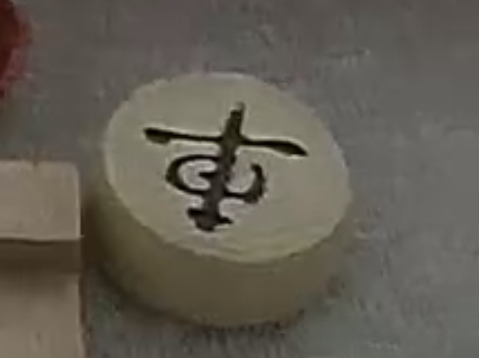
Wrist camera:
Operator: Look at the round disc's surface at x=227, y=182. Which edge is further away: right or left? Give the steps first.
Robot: Normal (right, down, forward): [0.22, -0.63, -0.75]
Result: right
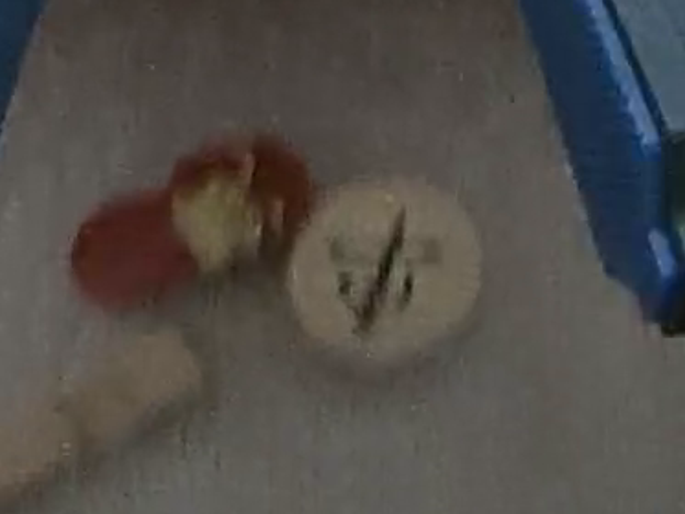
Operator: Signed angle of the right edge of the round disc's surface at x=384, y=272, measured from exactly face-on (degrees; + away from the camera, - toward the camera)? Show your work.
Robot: Normal (right, down, forward): [0.07, -0.15, -0.99]
Result: 6
